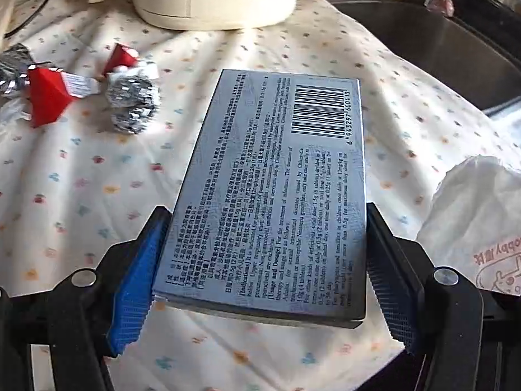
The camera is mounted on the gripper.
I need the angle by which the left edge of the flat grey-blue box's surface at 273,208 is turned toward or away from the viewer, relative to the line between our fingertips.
2 degrees away
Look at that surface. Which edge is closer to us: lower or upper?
lower
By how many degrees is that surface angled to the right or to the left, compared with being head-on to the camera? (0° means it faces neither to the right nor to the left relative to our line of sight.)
0 degrees
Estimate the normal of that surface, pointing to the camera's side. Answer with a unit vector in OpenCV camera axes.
x=-0.03, y=-0.51, z=-0.86
